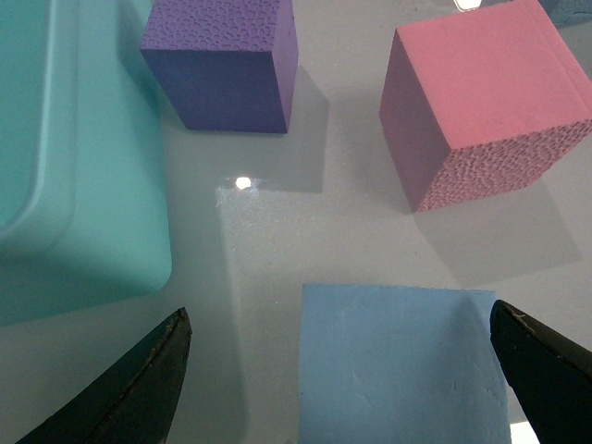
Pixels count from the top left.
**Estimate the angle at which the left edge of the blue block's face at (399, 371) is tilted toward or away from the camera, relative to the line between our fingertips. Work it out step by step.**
Normal (right, down, forward): (-0.07, -0.38, -0.92)
Line between the fingertips: (1.00, 0.02, 0.02)
Result: Away by 6°.

